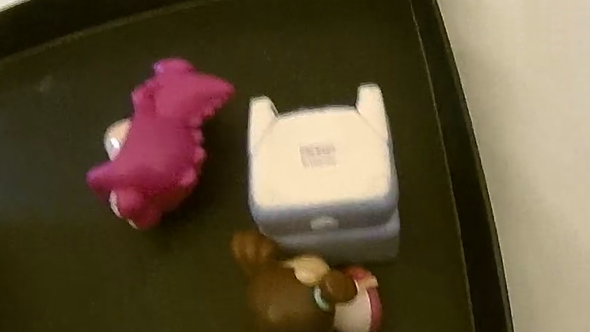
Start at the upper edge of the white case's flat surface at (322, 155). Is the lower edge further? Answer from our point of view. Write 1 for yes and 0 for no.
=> 0
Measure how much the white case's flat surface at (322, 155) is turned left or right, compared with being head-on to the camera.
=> 6 degrees left
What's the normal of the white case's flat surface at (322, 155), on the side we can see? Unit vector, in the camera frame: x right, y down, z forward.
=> (-0.14, -0.51, -0.85)
